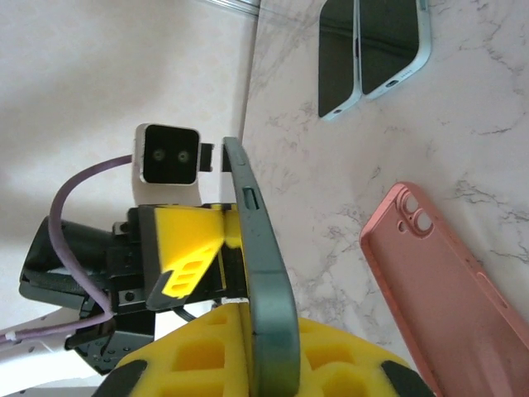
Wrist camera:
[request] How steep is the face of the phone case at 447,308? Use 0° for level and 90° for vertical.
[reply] 0°
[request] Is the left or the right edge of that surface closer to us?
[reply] right
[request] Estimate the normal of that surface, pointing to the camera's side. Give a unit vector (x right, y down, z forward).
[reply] [-0.93, -0.13, -0.34]
